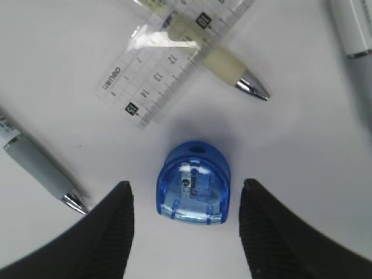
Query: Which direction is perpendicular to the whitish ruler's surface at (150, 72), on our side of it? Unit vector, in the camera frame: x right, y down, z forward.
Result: x=-0.13, y=0.36, z=-0.92
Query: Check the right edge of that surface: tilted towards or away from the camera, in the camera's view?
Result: Towards the camera.
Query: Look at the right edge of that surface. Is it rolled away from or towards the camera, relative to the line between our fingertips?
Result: Towards the camera.
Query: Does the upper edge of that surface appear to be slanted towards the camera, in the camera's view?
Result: Yes.
